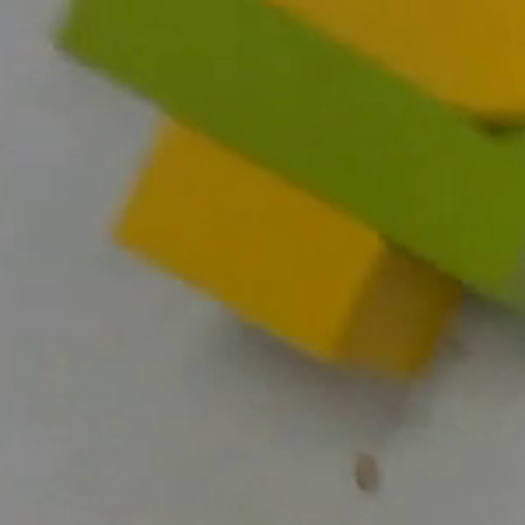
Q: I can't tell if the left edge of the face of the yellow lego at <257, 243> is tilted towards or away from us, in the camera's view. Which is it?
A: Away from us
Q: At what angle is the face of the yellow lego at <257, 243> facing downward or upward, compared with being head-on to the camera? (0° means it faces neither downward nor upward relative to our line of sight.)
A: 8 deg upward
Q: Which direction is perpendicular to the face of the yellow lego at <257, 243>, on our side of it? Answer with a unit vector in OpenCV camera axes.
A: x=-0.46, y=-0.12, z=-0.88
